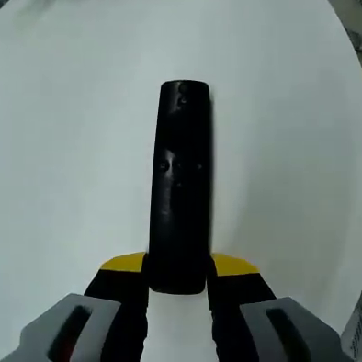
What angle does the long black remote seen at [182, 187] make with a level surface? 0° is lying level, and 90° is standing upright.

0°.

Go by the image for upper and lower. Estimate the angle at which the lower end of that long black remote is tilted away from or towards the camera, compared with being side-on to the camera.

6° towards the camera.

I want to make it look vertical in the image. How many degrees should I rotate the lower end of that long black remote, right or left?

Turn it 3° right.

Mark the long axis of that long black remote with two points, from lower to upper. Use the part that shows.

[177, 293] and [187, 80]

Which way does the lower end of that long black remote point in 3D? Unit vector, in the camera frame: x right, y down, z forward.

x=-0.05, y=0.99, z=-0.11

